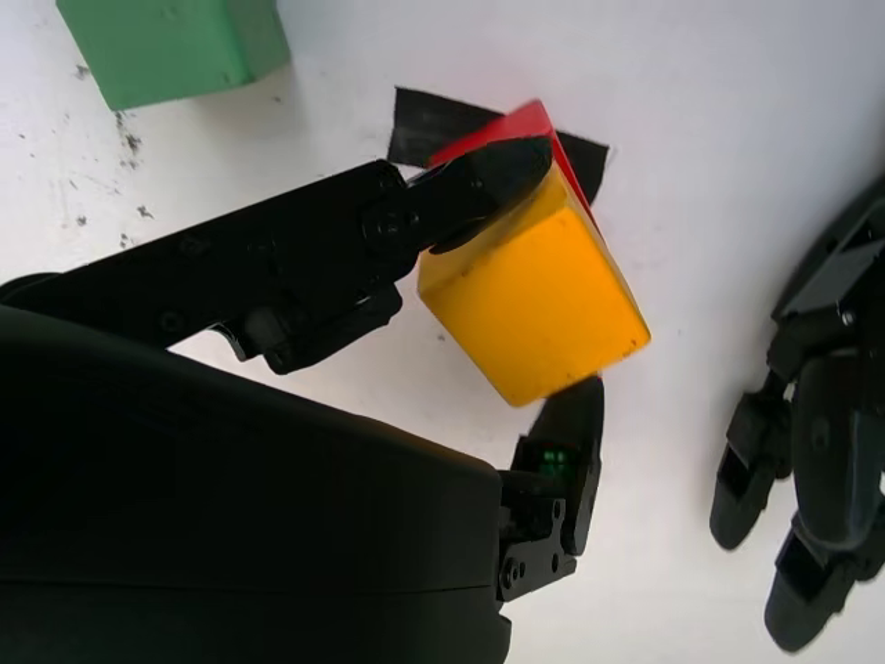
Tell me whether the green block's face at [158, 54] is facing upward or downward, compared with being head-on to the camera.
Down.
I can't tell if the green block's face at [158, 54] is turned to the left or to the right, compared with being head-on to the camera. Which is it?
Left.
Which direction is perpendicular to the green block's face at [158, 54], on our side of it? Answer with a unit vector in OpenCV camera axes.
(-0.08, 0.59, -0.81)
